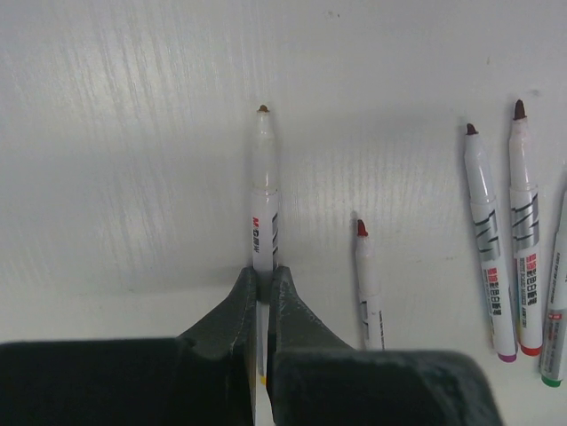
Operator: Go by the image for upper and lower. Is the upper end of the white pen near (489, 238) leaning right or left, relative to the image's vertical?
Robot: left
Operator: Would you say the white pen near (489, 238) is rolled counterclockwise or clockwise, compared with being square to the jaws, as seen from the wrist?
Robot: counterclockwise
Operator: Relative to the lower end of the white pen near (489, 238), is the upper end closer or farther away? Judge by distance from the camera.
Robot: closer
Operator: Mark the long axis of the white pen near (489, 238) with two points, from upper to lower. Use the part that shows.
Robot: (470, 124) and (508, 361)
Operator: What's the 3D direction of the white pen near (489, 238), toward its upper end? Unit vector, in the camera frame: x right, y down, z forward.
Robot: [-0.36, -0.85, -0.38]
